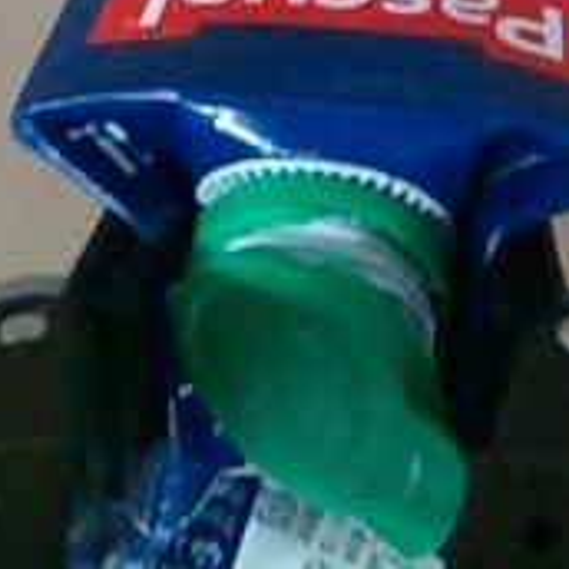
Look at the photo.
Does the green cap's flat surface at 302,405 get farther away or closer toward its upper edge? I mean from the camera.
closer
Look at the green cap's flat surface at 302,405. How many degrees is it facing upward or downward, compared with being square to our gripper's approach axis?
downward by 6 degrees
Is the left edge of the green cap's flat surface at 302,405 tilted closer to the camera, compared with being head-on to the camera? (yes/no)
no
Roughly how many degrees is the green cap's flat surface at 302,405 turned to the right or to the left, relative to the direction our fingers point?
to the left by 20 degrees
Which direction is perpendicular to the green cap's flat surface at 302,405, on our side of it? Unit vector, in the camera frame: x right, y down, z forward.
x=-0.42, y=0.50, z=-0.75
